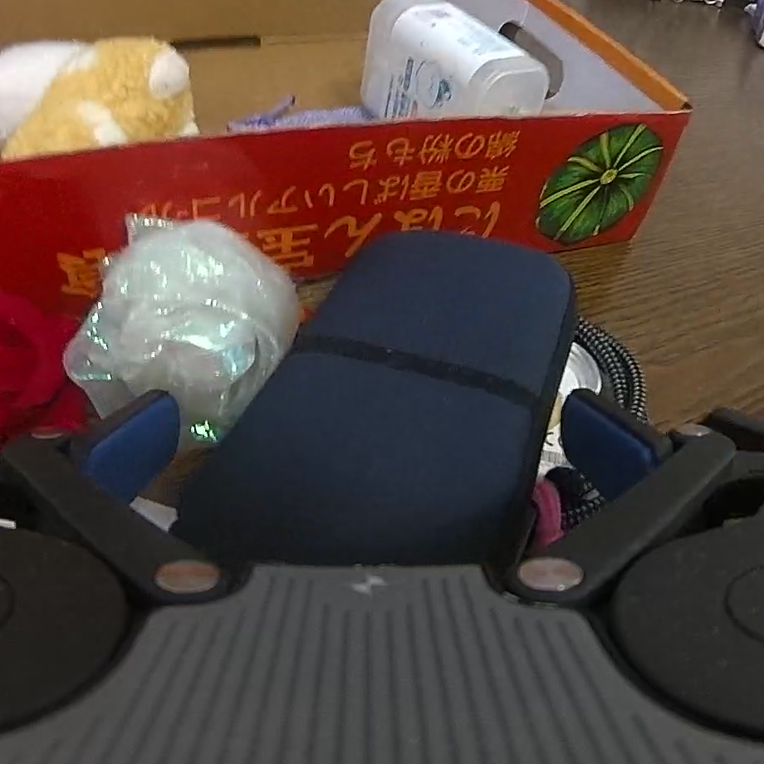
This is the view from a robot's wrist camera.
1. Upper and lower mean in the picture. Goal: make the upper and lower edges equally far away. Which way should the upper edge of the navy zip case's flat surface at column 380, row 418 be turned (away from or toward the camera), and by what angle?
Turn it toward the camera by 38 degrees.
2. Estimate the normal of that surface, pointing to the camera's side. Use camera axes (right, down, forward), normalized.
[0.01, -0.66, -0.75]
